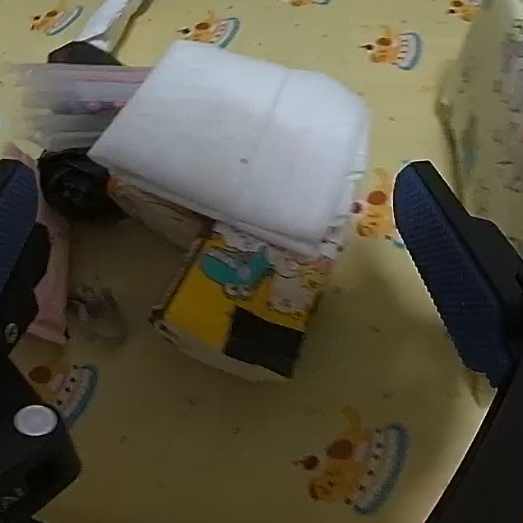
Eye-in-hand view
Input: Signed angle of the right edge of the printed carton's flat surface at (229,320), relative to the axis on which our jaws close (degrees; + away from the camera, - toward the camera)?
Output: 22
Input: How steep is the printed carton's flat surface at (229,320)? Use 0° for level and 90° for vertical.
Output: 32 degrees
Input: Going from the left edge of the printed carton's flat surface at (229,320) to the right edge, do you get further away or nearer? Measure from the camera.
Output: further away
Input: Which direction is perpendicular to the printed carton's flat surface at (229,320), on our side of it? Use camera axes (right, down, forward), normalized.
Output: x=0.46, y=-0.20, z=-0.87
